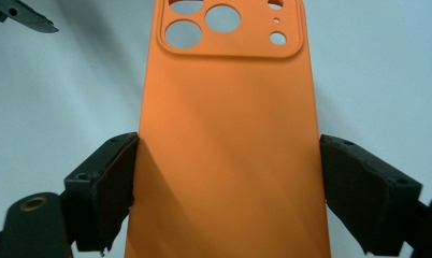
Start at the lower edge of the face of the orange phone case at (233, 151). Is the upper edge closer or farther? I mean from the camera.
farther
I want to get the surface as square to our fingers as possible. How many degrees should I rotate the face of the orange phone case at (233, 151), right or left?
turn it 2 degrees right
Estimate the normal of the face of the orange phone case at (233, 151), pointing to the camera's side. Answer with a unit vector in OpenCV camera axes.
[0.02, -0.26, -0.97]
